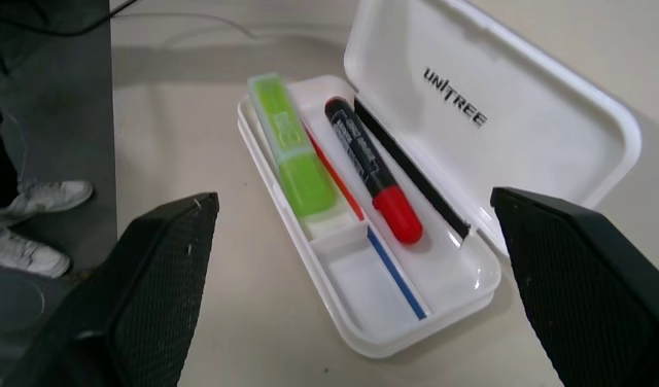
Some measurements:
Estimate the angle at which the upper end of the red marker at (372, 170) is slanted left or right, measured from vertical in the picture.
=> Left by 31 deg
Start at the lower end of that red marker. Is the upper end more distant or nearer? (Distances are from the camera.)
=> More distant
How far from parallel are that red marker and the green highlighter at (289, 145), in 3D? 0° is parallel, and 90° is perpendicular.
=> 9 deg
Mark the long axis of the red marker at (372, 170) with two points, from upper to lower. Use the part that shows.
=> (330, 100) and (416, 242)
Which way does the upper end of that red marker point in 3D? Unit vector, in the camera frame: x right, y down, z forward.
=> [-0.35, -0.72, 0.60]
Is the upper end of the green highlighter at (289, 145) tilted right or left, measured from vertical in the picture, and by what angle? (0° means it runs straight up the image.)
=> Left by 23 deg
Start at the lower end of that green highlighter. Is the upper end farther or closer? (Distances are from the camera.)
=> Farther
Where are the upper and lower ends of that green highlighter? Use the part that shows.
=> (259, 74) and (318, 213)
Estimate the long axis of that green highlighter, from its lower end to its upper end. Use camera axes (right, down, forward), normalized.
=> [-0.36, -0.80, 0.47]
